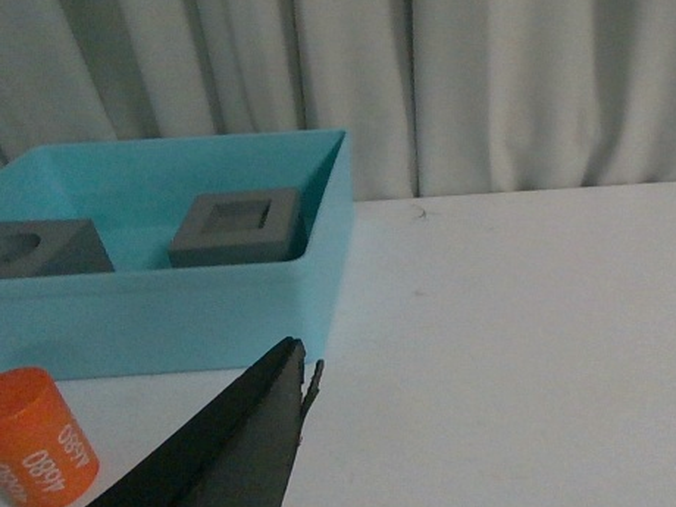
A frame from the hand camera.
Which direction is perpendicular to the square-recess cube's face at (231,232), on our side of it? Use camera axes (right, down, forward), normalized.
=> [-0.12, -0.80, -0.59]
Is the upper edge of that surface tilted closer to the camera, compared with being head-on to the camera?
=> No
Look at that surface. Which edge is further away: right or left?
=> Left
